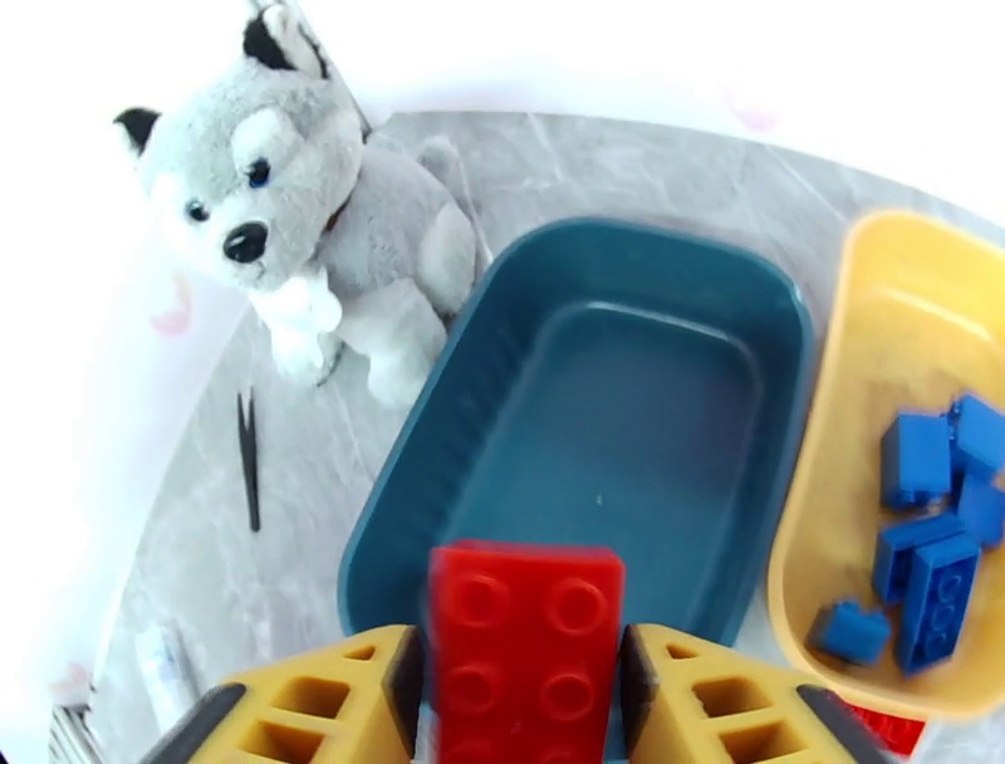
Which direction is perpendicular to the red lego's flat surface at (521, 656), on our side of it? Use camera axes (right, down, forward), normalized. x=-0.03, y=-0.11, z=-0.99
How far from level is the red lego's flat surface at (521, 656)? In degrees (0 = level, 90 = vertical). 26°
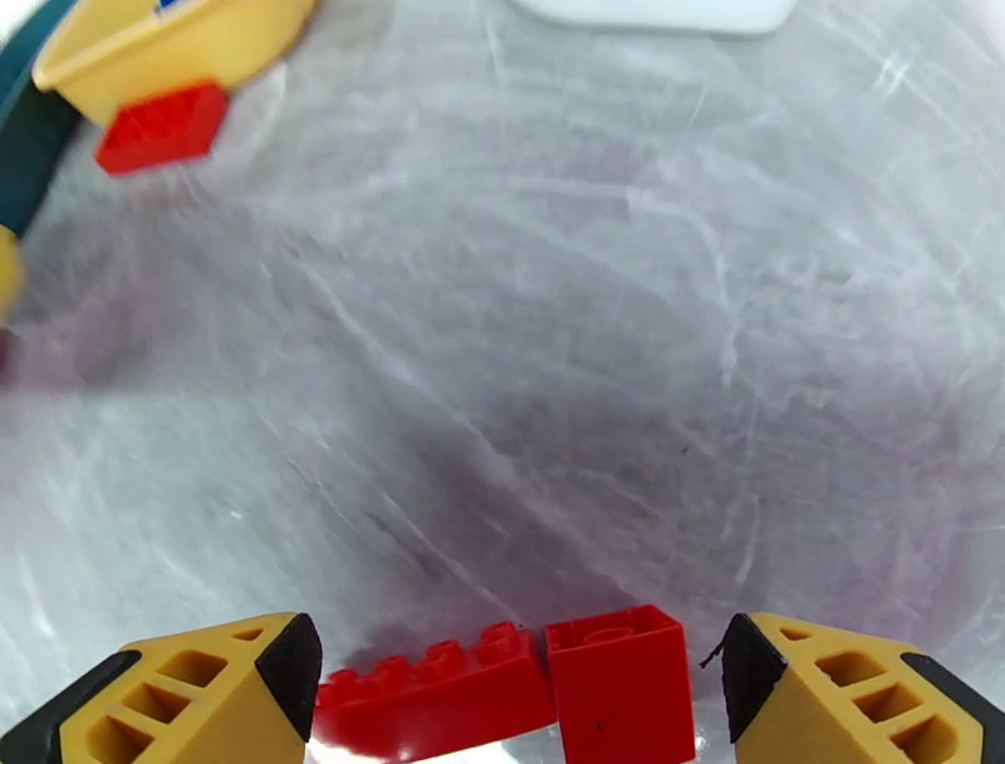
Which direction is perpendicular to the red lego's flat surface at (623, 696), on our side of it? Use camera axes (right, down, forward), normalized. x=-0.05, y=-0.22, z=-0.97
